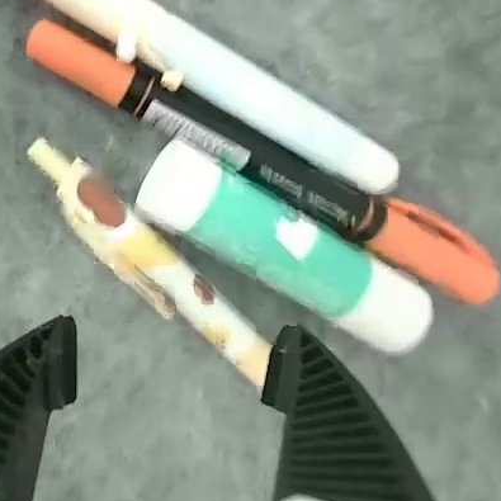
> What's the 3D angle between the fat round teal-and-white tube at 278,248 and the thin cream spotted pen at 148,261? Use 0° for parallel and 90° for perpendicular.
14 degrees
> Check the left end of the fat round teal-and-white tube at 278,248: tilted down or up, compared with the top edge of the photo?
up
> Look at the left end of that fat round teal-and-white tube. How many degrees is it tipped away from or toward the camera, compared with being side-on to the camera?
toward the camera by 25 degrees
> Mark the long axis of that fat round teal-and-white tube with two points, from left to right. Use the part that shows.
147,172 and 427,333
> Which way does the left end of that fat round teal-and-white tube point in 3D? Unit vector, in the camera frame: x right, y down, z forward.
(-0.80, -0.47, -0.36)
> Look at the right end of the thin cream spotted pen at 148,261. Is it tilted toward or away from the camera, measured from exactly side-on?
away from the camera
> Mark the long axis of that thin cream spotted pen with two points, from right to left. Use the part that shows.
274,376 and 27,149
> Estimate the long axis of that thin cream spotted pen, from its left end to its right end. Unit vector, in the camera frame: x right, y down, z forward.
(0.69, 0.67, 0.27)
